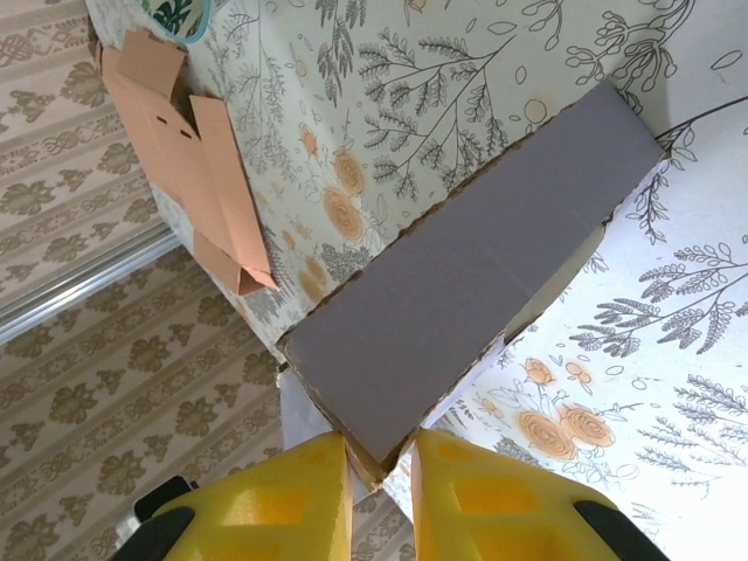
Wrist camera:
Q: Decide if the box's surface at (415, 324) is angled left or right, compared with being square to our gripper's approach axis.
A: right
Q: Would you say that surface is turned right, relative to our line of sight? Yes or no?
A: yes
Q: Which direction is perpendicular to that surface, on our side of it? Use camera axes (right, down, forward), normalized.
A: (0.20, -0.31, -0.93)
